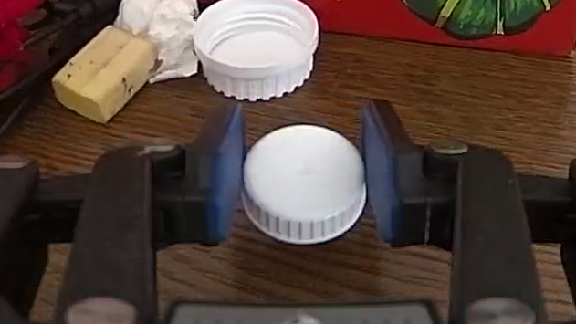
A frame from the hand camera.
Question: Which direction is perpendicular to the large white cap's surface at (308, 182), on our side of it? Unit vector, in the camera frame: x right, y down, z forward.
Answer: (0.01, -0.44, -0.90)

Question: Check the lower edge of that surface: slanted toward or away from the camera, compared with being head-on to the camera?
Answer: Toward the camera

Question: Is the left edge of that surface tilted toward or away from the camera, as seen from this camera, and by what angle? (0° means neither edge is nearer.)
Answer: Toward the camera by 2°

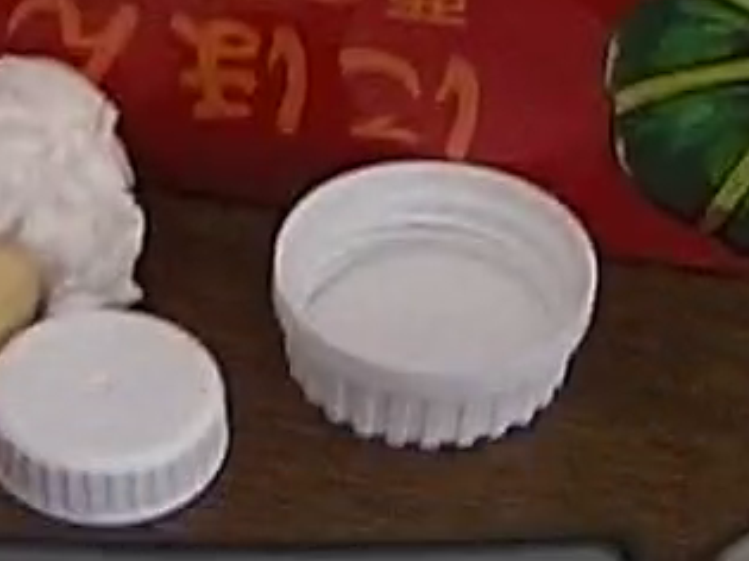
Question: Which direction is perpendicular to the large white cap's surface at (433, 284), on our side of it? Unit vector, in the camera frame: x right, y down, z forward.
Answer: (0.03, -0.68, -0.73)

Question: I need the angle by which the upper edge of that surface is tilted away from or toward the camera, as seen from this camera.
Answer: Away from the camera by 43°

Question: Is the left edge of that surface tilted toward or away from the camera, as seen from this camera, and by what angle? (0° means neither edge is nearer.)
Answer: Toward the camera by 4°

